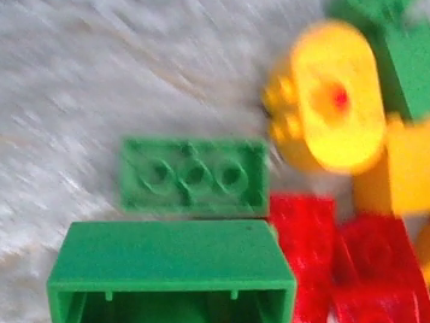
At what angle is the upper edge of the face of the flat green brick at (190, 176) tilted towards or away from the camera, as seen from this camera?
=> Away from the camera by 4°
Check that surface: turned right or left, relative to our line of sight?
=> Right
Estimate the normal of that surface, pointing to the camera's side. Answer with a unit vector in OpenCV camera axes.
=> [0.24, -0.10, -0.97]
